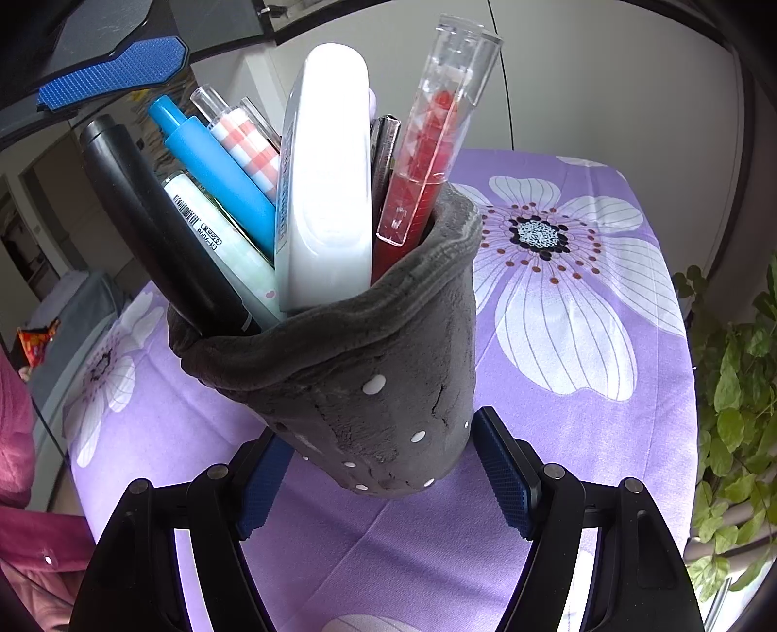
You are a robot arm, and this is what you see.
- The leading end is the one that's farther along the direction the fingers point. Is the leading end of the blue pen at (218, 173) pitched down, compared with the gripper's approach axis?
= yes
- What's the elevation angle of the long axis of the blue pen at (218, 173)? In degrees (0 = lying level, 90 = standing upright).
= 77 degrees
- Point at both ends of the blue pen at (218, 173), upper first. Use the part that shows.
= (156, 99) and (284, 249)
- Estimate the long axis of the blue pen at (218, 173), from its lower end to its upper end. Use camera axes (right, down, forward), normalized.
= [-0.43, -0.58, -0.69]
